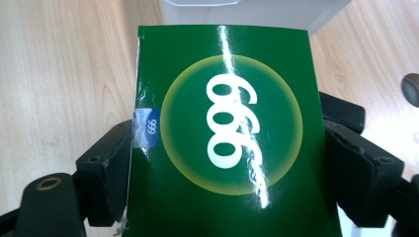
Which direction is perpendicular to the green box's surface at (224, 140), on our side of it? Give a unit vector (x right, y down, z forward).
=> x=0.05, y=-0.20, z=-0.98
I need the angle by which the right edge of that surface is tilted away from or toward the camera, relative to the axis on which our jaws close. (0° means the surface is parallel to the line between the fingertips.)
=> 2° away
